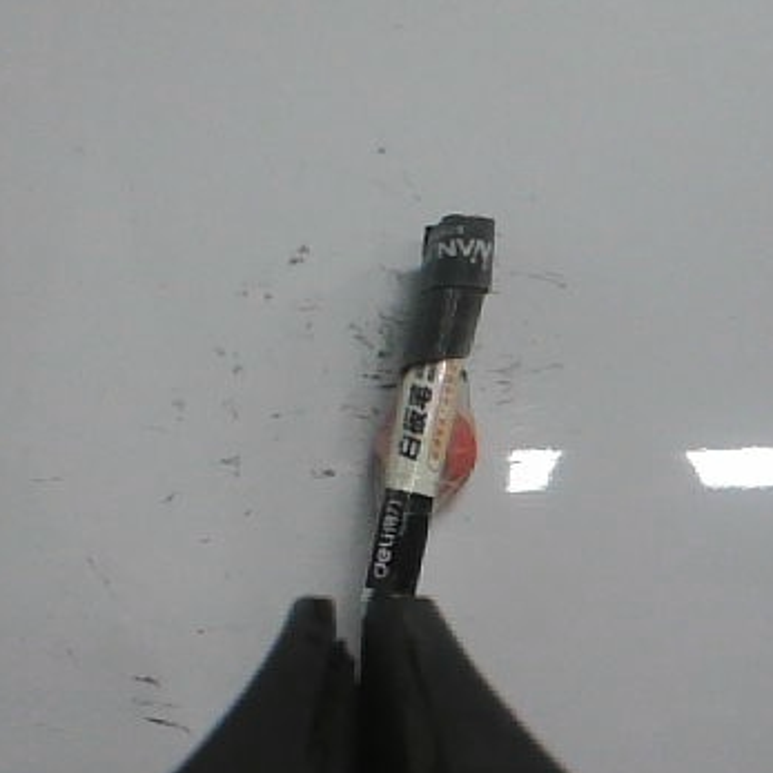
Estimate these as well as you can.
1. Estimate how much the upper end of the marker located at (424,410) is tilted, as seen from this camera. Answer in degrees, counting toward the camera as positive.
4
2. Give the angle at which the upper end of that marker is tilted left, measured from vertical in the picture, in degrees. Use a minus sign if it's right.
-12
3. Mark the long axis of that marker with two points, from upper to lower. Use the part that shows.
(465,214) and (385,604)
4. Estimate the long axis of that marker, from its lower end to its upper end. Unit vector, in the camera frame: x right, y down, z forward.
[0.20, -0.98, -0.06]
